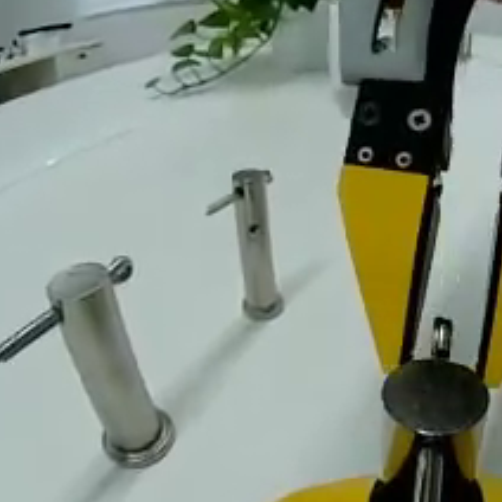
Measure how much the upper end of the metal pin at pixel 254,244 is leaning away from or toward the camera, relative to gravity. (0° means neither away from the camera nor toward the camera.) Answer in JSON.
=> {"direction": "toward", "degrees": 1}
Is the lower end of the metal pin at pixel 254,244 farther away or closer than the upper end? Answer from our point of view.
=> Farther away.
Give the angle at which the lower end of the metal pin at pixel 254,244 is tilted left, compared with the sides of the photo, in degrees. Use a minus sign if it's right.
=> -7
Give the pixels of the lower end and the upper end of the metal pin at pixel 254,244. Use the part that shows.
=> 265,320 and 246,169
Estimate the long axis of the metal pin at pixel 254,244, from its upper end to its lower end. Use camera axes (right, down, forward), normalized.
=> x=0.12, y=0.86, z=0.49
